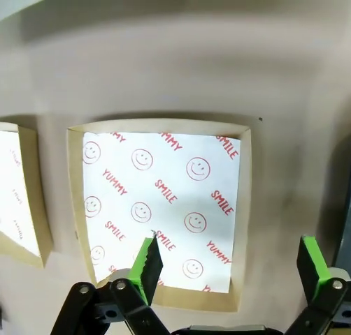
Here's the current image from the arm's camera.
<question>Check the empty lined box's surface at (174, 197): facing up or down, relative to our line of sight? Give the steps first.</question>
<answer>Normal (right, down, forward): [-0.26, 0.20, -0.95]
Result: down</answer>
